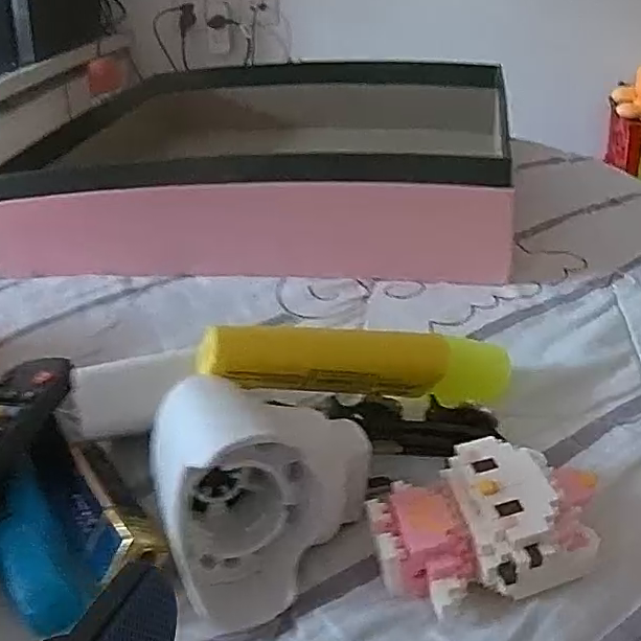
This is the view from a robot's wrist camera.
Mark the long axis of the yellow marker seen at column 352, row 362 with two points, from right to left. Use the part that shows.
column 509, row 371 and column 196, row 354

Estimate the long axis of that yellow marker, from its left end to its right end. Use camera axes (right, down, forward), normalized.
(0.92, 0.08, 0.38)

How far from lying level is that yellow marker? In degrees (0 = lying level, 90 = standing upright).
20°.

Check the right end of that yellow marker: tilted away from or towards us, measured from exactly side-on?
Away.

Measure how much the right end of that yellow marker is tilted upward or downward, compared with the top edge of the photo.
3° down.

